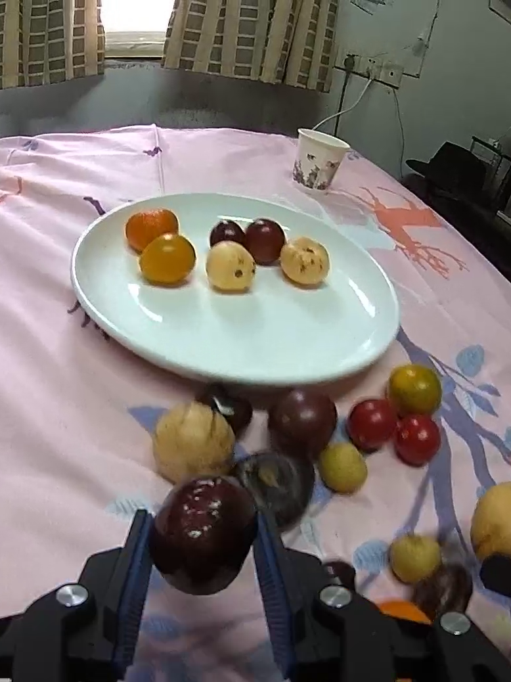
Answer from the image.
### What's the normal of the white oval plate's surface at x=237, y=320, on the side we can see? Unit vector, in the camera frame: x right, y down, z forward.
x=0.20, y=-0.71, z=-0.68

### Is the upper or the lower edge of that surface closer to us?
lower

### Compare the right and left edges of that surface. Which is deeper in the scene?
right

